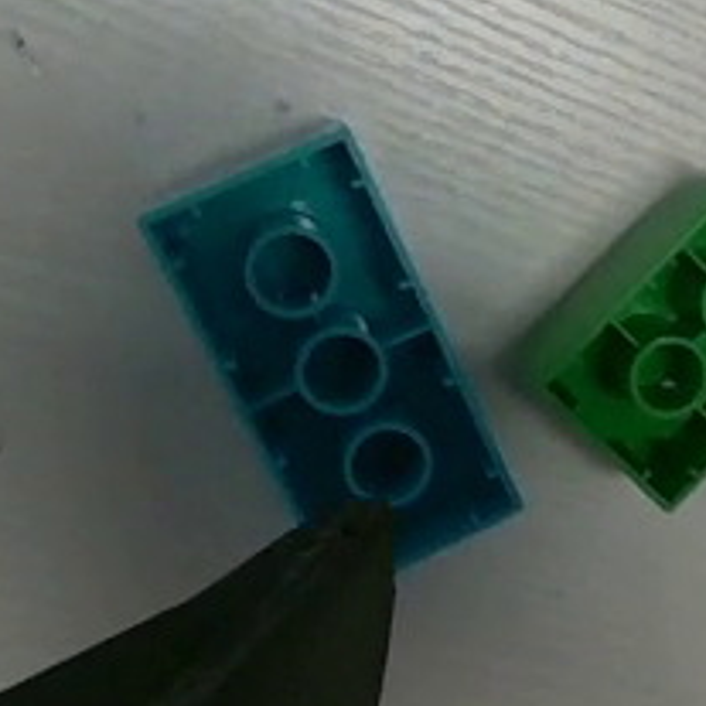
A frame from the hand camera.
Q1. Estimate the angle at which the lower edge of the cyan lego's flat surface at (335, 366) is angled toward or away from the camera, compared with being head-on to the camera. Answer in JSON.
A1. {"direction": "away", "degrees": 15}

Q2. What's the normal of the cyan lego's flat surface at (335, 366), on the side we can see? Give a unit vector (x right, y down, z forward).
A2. x=0.02, y=0.24, z=-0.97

